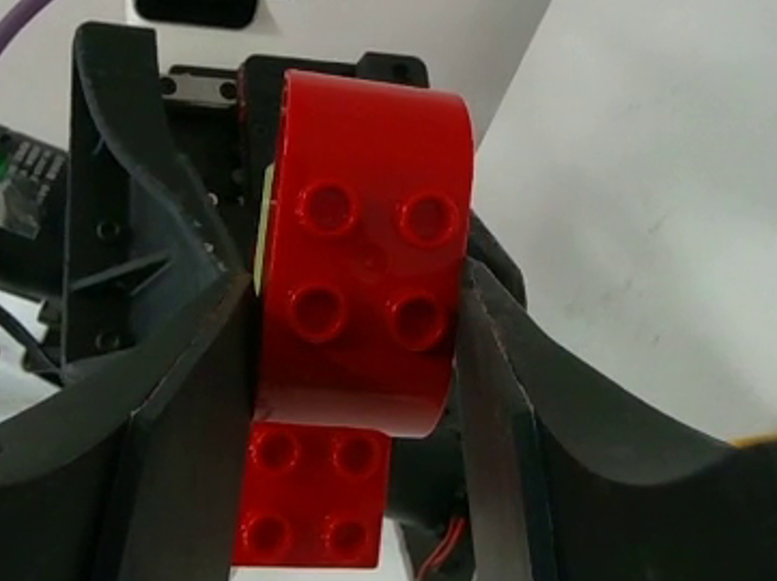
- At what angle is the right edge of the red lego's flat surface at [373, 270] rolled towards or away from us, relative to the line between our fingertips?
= 6 deg away from us
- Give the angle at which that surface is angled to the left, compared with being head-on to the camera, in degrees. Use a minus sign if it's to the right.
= -5
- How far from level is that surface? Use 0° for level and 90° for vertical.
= 79 deg
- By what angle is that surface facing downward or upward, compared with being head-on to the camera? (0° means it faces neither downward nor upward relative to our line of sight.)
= 4 deg downward
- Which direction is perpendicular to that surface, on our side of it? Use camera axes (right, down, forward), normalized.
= (0.11, 0.10, -0.99)
